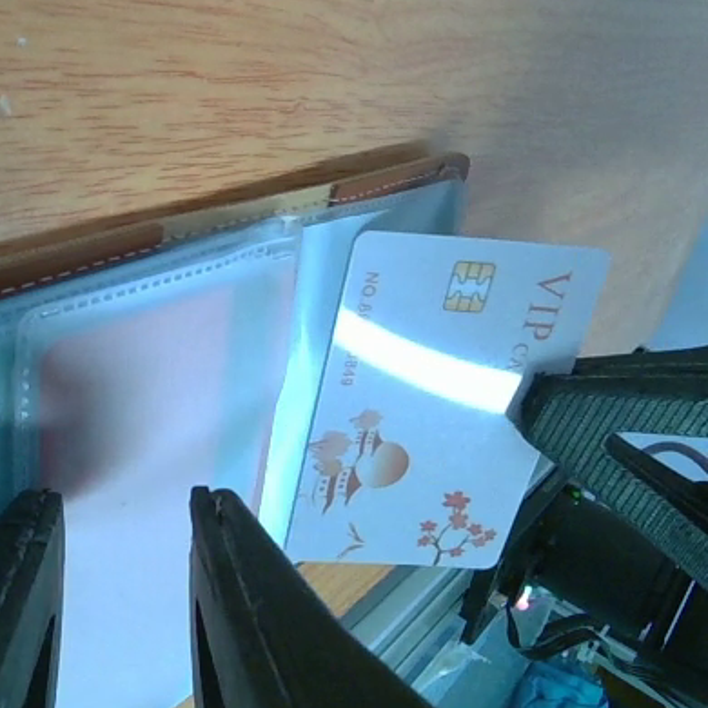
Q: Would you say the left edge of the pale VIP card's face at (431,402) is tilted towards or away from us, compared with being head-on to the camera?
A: towards us
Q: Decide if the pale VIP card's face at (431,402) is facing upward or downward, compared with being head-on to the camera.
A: downward
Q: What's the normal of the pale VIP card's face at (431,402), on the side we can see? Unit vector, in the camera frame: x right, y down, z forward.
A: (0.32, 0.48, -0.82)
